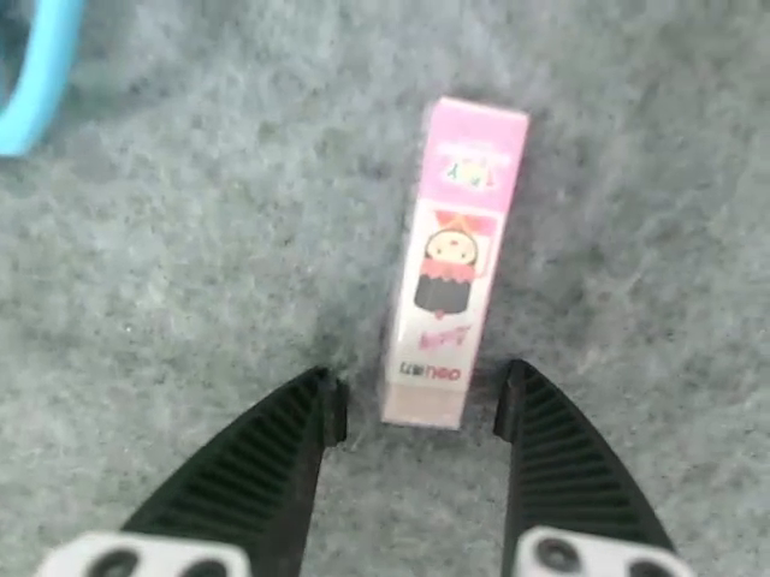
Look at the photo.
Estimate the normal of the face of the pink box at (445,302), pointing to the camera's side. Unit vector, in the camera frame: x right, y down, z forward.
(0.08, 0.30, -0.95)
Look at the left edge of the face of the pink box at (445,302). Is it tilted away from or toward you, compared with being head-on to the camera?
toward
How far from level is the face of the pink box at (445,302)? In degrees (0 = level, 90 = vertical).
1 degree
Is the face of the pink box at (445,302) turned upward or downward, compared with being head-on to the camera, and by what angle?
down by 19 degrees
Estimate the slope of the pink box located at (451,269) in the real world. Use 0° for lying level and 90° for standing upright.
1 degree
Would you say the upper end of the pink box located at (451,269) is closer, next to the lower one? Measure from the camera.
yes
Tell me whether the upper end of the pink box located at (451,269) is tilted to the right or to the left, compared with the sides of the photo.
right
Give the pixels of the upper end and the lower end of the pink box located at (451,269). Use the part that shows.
(487,105) and (416,428)
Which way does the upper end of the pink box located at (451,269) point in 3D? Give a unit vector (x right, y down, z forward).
(0.18, -0.94, -0.28)
